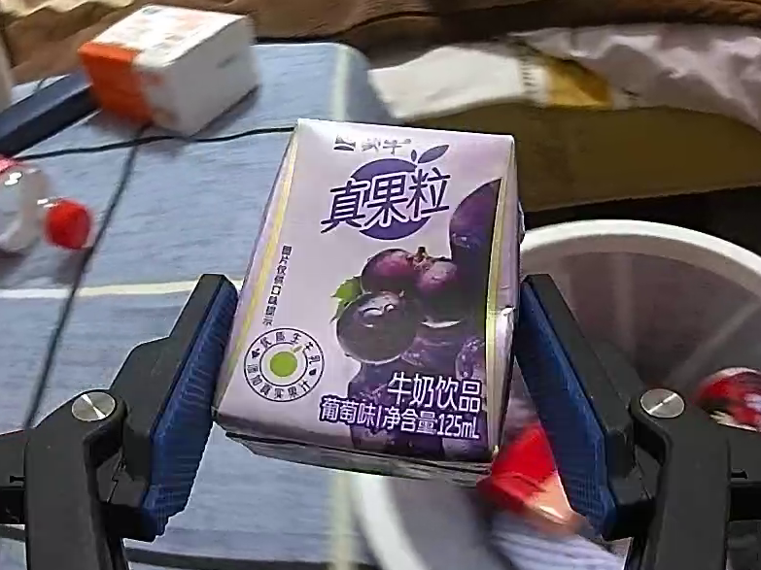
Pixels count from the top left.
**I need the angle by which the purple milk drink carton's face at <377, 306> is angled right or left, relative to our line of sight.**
left by 5°

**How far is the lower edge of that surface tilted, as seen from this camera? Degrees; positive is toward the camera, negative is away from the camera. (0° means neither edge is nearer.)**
23

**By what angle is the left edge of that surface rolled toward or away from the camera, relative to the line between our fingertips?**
away by 5°

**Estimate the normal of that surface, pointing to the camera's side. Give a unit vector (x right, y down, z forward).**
(-0.07, -0.42, -0.91)

